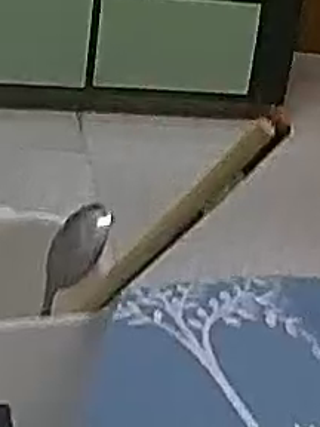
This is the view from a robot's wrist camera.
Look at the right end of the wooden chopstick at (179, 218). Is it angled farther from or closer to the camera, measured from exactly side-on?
Closer to the camera.

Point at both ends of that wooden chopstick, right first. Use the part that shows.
(287, 114) and (68, 321)

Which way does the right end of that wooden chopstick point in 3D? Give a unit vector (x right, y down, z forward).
x=0.62, y=-0.59, z=-0.51

